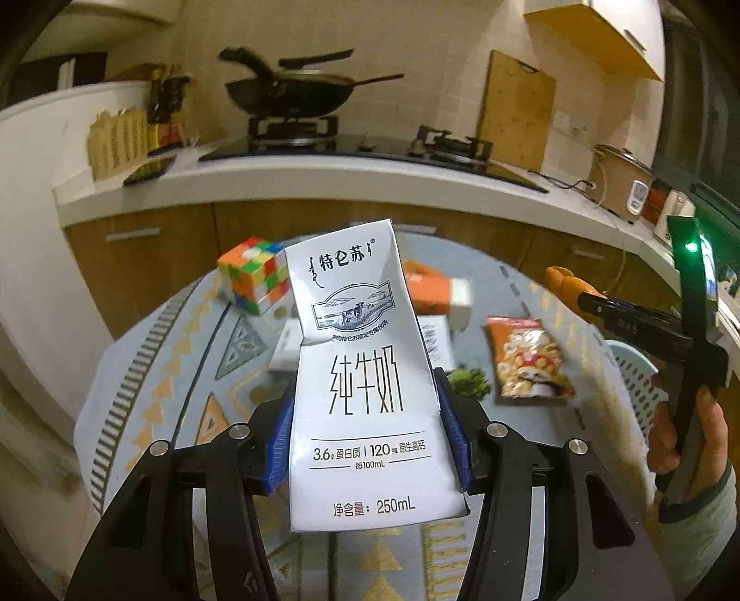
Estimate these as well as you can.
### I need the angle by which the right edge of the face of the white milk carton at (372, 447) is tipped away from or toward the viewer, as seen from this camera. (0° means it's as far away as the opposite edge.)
toward by 2 degrees

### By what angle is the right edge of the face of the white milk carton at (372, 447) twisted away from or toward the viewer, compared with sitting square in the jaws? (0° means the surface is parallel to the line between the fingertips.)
toward by 3 degrees

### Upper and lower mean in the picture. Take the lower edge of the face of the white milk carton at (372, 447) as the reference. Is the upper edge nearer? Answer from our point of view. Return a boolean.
false

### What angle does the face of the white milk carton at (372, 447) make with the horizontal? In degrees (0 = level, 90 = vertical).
8 degrees

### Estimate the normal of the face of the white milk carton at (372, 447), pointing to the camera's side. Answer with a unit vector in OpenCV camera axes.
[-0.05, -0.78, -0.62]

